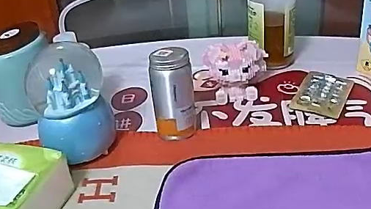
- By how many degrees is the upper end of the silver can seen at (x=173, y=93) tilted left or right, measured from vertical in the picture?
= 6 degrees left
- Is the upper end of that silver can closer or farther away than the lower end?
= closer
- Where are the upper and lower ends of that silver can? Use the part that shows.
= (x=168, y=47) and (x=179, y=139)
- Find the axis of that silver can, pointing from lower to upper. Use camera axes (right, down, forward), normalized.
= x=-0.10, y=-0.91, z=-0.40
